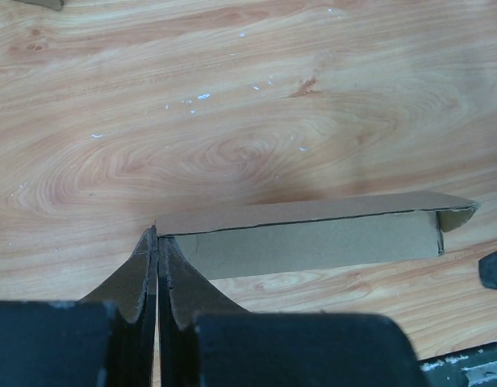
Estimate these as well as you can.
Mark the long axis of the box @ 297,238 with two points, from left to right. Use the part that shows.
158,252 and 481,219
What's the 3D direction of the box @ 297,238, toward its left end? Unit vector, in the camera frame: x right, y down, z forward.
(-0.95, 0.09, -0.28)
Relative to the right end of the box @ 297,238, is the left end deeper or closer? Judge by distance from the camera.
closer
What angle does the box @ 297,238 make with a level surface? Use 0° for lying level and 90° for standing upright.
1°
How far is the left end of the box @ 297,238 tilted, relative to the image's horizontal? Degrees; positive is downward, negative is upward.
6
